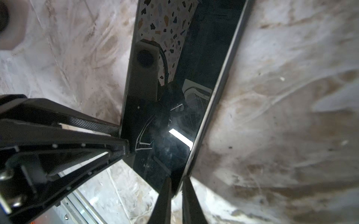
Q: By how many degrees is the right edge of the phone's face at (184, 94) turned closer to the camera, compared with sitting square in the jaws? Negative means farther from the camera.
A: 25
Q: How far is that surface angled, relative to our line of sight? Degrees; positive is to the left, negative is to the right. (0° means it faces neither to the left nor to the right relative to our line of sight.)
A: 21
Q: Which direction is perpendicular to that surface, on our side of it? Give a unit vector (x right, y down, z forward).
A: x=-0.40, y=0.12, z=-0.91
